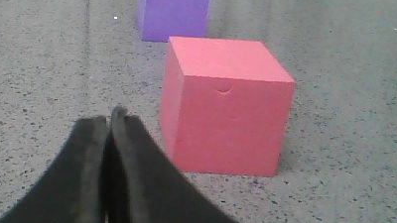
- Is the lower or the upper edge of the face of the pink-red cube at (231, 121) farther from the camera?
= Lower
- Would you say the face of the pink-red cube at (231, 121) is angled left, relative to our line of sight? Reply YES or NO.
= NO
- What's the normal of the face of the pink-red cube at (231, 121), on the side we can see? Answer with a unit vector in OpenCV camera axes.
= x=0.15, y=0.49, z=-0.86
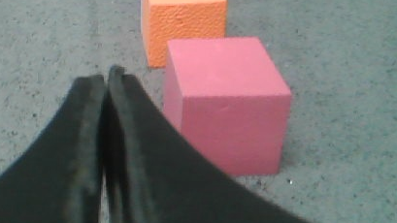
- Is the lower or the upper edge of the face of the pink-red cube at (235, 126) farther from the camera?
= Lower
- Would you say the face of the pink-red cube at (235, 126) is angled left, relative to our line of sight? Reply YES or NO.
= NO
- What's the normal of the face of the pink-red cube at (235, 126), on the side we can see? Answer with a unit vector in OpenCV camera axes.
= x=0.16, y=0.65, z=-0.74
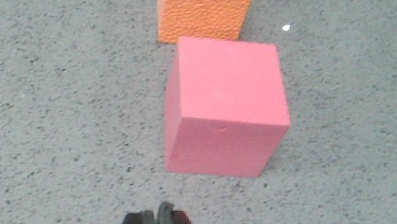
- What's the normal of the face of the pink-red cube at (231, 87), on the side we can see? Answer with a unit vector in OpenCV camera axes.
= x=0.19, y=-0.58, z=-0.79
